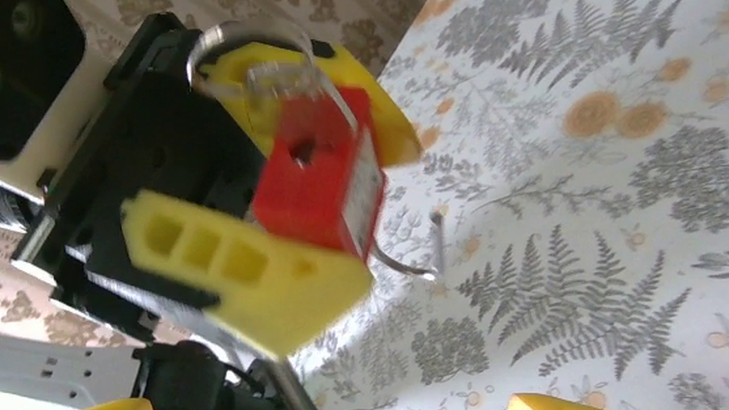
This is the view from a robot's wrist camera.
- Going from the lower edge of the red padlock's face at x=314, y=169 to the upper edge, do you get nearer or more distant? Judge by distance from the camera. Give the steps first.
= Normal (right, down, forward): [-0.12, -0.48, -0.87]
Result: more distant
